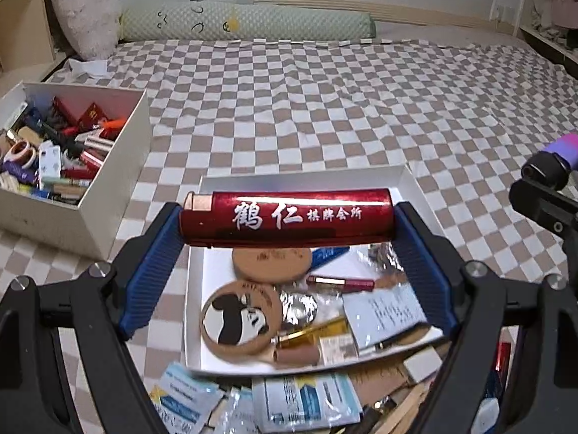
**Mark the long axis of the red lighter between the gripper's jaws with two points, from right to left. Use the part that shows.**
column 394, row 210 and column 178, row 223

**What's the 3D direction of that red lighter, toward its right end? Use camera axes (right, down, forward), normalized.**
(1.00, -0.06, 0.02)

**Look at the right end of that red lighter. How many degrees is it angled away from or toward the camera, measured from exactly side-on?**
1 deg away from the camera

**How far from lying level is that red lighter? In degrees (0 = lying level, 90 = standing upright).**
4 deg

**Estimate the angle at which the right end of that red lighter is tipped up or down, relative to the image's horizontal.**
3 deg up

